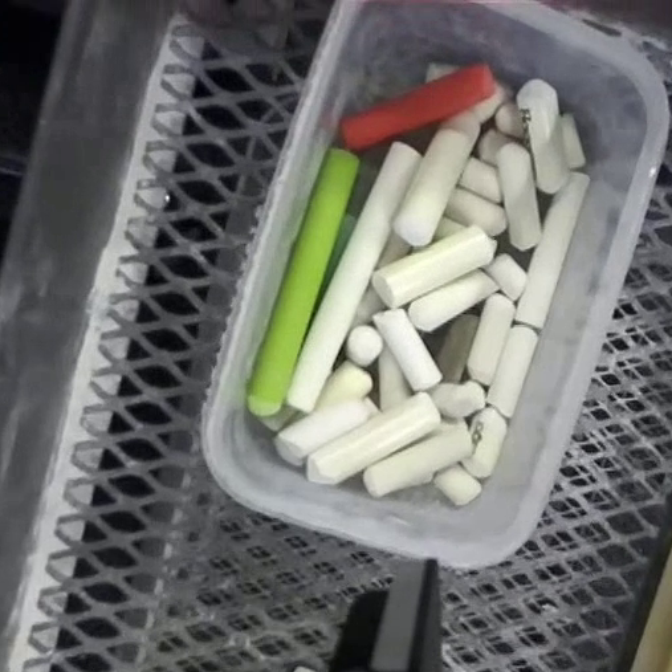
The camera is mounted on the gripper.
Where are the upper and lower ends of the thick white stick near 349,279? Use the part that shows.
405,144 and 296,409
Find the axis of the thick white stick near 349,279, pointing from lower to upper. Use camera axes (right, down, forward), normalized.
(0.39, -0.92, 0.09)
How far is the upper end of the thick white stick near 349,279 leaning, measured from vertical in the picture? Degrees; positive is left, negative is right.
-22
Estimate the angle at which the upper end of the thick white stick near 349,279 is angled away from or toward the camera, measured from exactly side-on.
9° away
